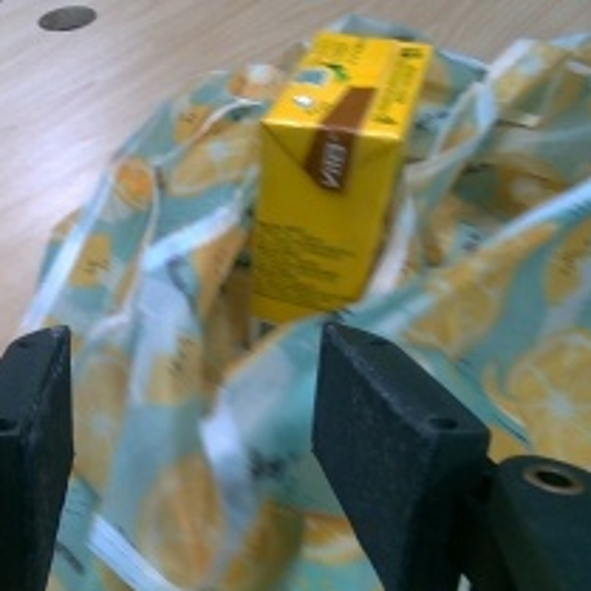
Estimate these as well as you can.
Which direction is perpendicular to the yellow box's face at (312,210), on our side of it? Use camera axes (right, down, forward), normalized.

[-0.22, 0.62, -0.75]

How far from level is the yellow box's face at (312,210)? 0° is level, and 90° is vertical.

86°.

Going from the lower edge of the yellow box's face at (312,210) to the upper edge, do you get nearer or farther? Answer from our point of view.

Nearer.

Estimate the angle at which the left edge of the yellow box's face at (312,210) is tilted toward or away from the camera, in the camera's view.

Away from the camera by 13°.

